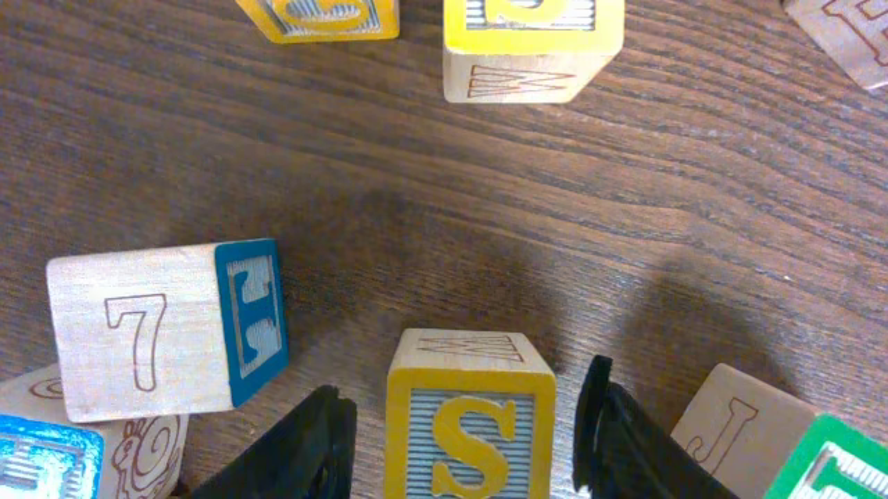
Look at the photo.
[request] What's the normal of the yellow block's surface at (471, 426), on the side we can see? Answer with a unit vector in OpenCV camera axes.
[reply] [0.01, 0.06, -1.00]
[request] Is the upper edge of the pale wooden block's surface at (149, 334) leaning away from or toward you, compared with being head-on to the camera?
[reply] Toward
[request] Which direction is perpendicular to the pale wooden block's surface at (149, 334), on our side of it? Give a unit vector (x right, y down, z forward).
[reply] [0.03, 0.09, -1.00]
